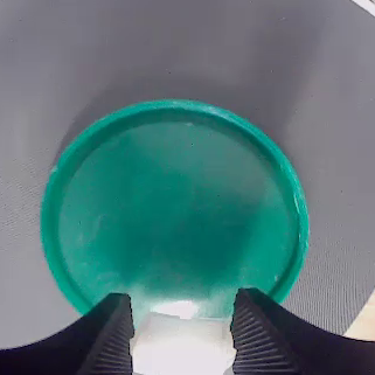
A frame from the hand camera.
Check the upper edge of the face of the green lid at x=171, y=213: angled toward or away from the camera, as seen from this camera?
toward the camera
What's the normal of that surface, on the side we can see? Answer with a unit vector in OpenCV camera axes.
x=0.03, y=0.08, z=-1.00
